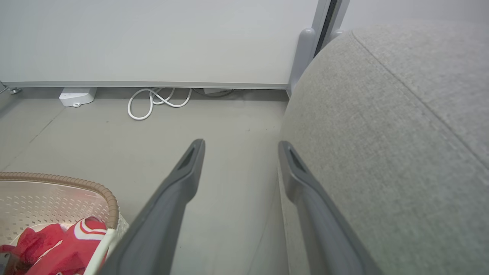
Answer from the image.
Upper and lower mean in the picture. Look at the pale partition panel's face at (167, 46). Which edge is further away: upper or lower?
the lower edge
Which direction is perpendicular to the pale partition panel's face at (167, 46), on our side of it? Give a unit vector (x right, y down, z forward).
x=0.02, y=0.74, z=-0.67
